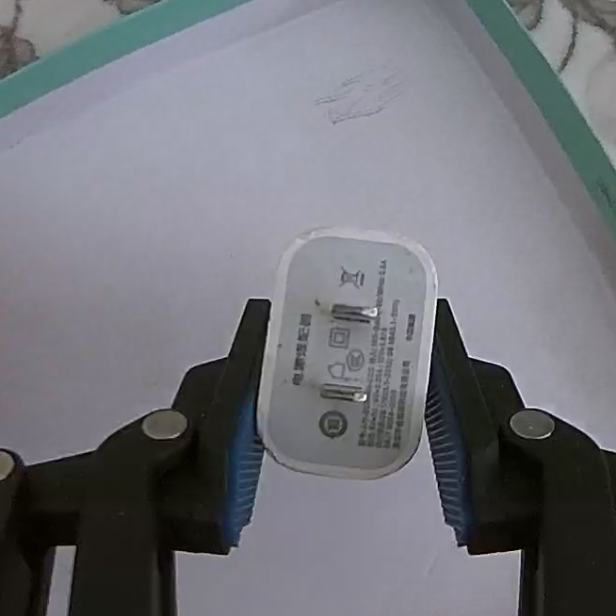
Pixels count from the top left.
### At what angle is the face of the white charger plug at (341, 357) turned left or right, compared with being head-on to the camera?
0 deg

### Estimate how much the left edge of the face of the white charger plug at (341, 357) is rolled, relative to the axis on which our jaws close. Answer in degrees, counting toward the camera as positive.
0

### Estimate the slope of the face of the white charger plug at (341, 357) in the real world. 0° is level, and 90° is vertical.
5 deg

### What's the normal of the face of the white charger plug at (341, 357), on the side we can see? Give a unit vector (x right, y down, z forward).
x=-0.05, y=-0.04, z=-1.00

